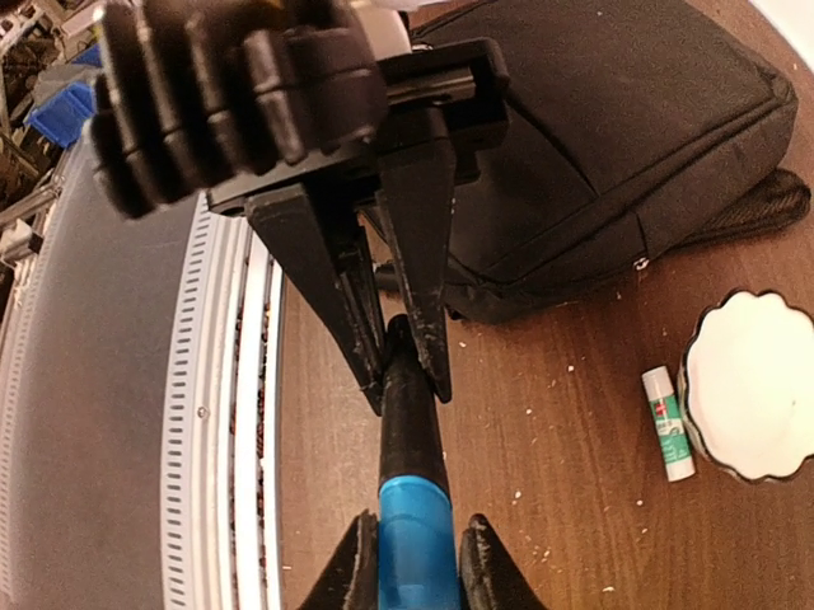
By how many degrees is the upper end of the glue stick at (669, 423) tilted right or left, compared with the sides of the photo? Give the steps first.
Ends: upper (652, 369); lower (683, 479)
Result: Left by 16 degrees
